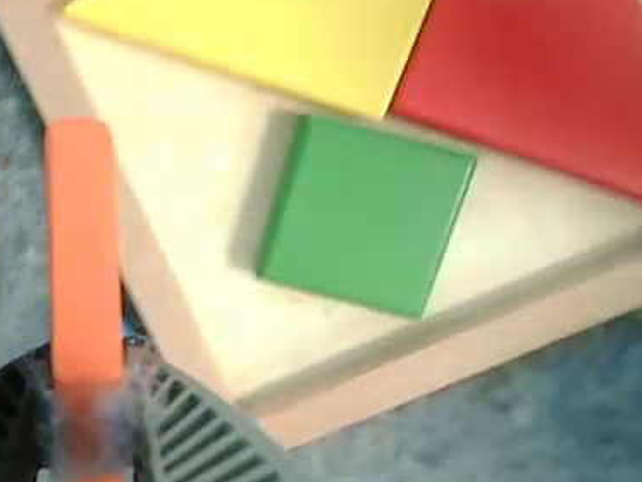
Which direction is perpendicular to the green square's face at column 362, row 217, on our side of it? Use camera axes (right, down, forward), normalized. (0.18, 0.18, -0.97)
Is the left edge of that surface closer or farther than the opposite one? Closer.
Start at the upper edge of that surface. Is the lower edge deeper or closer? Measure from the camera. Deeper.
